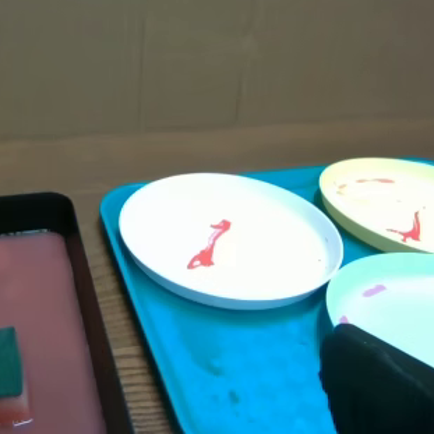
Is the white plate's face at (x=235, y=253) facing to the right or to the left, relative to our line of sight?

To the right.

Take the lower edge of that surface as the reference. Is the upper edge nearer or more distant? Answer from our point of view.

More distant.

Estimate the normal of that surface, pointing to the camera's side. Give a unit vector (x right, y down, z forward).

(0.15, -0.81, -0.56)

